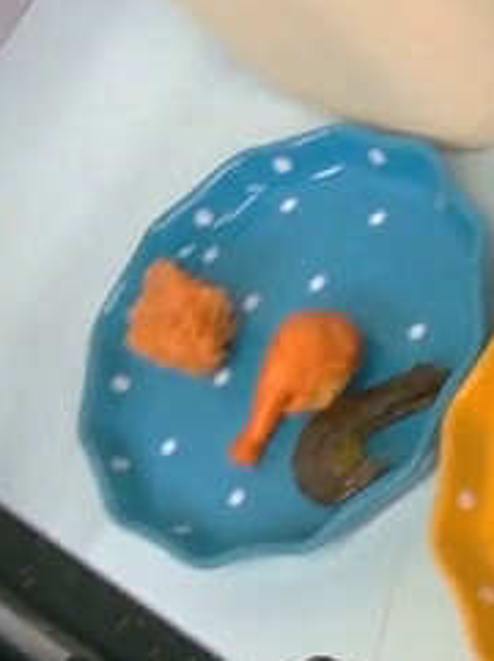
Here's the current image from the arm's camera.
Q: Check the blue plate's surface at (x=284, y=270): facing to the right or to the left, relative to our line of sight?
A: Left.
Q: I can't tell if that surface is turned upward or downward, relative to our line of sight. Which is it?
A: Up.
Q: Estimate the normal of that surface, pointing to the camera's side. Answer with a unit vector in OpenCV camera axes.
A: x=-0.61, y=-0.44, z=-0.66
